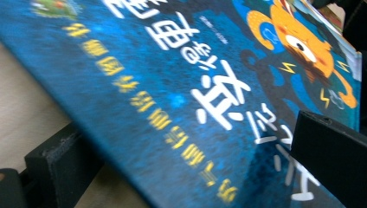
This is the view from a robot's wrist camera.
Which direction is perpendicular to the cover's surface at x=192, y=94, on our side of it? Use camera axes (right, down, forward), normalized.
x=0.40, y=-0.43, z=-0.81
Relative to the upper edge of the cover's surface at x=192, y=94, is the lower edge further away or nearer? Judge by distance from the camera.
nearer
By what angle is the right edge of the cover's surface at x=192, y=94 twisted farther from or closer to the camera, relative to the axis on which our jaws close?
24° farther
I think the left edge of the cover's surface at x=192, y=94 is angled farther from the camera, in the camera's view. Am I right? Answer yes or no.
no
